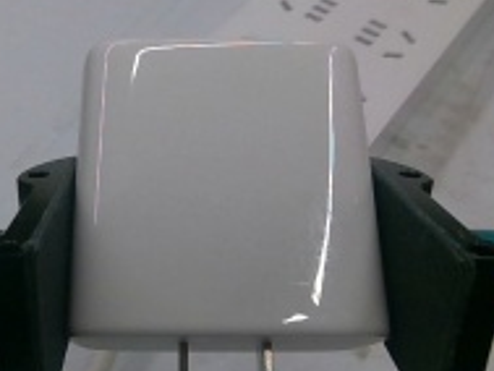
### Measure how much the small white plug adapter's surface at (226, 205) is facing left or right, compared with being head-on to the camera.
3° right.

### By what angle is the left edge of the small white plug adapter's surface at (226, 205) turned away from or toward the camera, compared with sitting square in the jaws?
3° away.

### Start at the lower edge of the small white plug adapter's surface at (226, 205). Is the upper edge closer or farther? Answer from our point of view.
Farther.

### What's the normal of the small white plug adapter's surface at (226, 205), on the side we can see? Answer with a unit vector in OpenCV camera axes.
x=0.08, y=-0.30, z=-0.95

